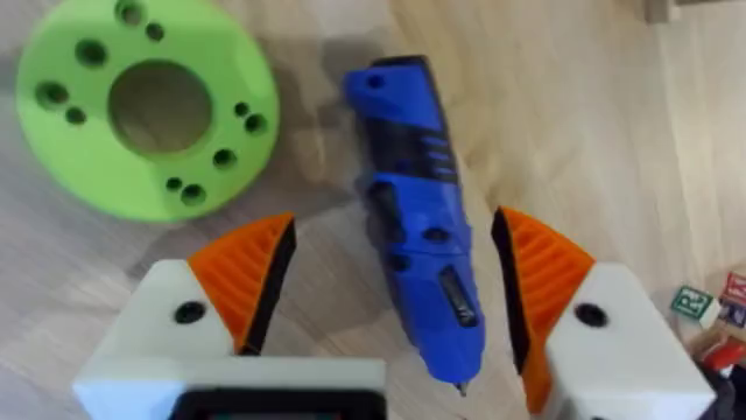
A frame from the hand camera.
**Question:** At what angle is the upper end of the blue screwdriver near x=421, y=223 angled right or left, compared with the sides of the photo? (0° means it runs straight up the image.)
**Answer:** 12 degrees left

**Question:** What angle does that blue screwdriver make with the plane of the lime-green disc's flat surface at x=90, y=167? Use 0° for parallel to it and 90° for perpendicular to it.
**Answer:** 3 degrees

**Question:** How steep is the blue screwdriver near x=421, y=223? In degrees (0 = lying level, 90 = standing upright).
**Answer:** 2 degrees

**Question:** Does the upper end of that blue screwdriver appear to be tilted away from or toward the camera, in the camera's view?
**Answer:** Toward

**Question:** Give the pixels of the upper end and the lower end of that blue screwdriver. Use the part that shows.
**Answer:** x=387, y=57 and x=457, y=397

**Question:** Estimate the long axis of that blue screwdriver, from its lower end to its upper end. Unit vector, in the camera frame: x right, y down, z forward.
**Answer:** x=-0.22, y=-0.88, z=-0.41

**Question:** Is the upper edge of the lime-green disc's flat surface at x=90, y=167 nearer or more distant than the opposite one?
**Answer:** Nearer

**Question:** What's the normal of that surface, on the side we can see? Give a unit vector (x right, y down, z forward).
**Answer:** x=0.44, y=0.34, z=-0.83

